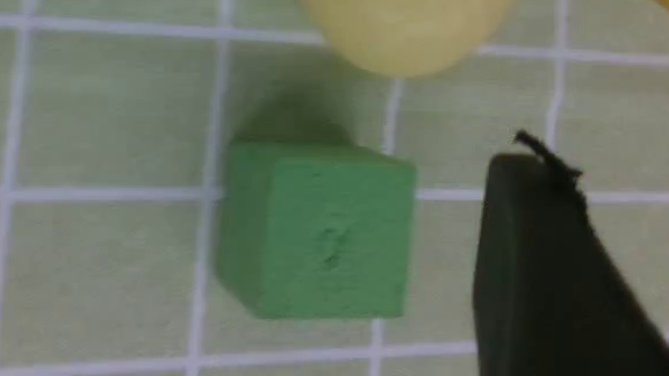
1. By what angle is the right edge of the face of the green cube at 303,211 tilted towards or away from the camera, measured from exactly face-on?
22 deg away
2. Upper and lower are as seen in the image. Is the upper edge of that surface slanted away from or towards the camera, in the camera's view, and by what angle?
10 deg towards
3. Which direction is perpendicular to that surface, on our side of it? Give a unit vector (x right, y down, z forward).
(0.39, 0.14, -0.91)
